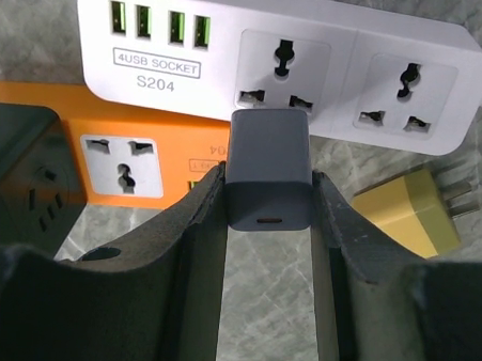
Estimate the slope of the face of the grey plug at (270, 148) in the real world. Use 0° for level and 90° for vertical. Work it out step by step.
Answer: Normal (right, down, forward): (-0.02, -0.60, -0.80)
Up: (-0.13, 0.62, -0.77)
Result: 76 degrees.
